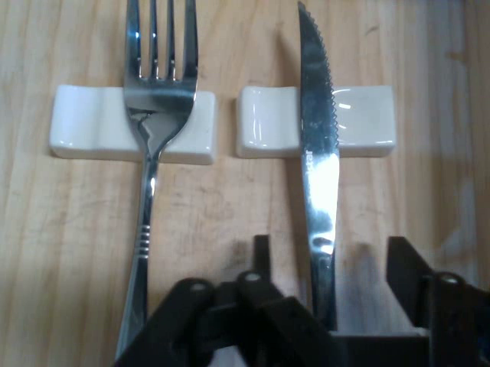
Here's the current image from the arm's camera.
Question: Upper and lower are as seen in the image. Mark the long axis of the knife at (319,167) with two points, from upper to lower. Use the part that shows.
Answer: (314,1) and (325,329)

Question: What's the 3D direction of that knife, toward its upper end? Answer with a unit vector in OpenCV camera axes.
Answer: [-0.01, -0.99, 0.16]

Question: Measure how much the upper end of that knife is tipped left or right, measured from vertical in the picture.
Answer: left by 2°

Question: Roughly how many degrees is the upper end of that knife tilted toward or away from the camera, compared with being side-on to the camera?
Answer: away by 12°

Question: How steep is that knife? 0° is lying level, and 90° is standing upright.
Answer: 4°

